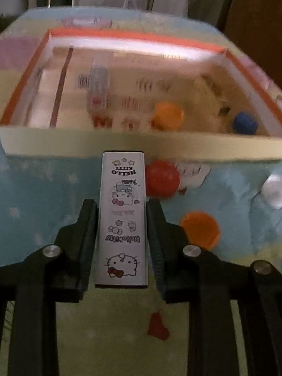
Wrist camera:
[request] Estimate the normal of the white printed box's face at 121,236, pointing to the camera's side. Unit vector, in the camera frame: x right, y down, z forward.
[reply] [0.09, -0.44, -0.89]
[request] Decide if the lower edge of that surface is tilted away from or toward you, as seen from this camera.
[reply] Toward
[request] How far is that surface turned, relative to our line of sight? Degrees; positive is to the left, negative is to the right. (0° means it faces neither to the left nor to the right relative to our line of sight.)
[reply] -1
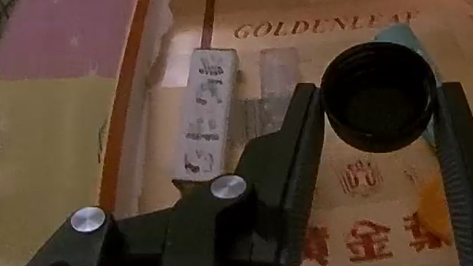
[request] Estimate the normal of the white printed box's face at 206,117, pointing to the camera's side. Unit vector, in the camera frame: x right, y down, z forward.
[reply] [-0.17, -0.46, -0.87]
